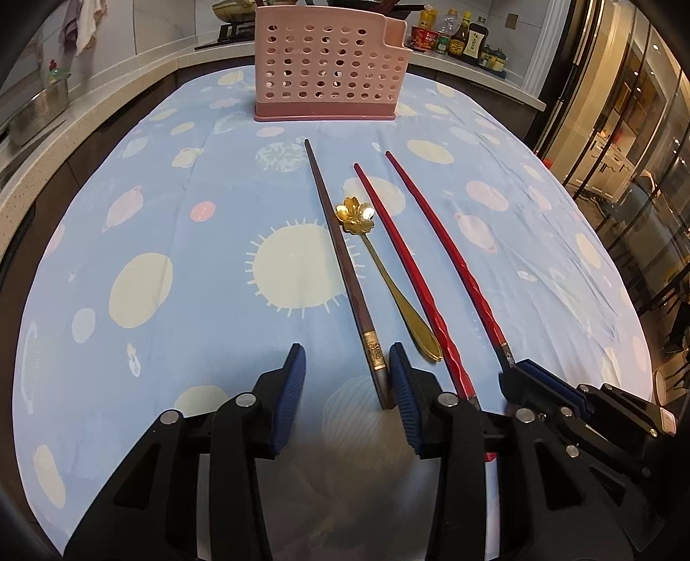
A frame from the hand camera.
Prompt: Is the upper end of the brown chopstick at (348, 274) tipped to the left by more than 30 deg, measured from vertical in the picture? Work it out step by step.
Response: Ends: upper (306, 139); lower (391, 409)
Result: No.

